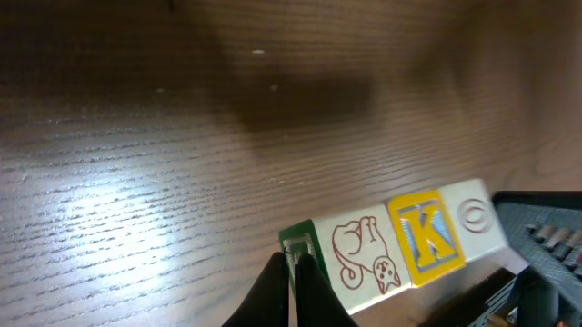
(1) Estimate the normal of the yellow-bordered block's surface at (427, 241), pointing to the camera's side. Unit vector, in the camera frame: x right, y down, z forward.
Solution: x=0.43, y=-0.23, z=-0.87
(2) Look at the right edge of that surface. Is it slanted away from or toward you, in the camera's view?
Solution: Away
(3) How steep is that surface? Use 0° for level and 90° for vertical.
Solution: 35°
